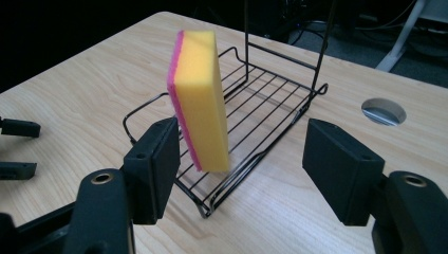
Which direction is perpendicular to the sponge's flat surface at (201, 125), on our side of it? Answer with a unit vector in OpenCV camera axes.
[-0.05, 0.76, -0.65]
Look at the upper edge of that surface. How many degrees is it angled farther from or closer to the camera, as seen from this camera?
49° closer to the camera
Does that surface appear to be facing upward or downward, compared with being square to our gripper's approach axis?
Downward
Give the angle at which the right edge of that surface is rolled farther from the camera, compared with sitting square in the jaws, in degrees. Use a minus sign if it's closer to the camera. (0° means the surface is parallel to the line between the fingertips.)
-3
